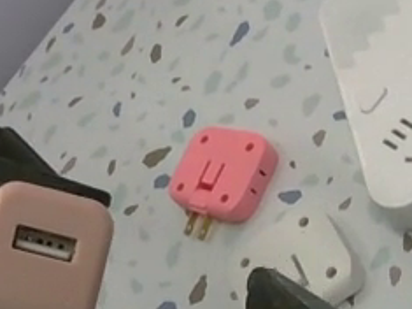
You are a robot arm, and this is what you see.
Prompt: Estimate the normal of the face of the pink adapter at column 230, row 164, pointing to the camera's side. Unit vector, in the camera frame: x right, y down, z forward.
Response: (-0.59, -0.46, -0.67)

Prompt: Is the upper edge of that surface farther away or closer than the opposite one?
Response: Farther away.

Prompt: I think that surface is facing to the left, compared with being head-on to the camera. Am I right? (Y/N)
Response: Y

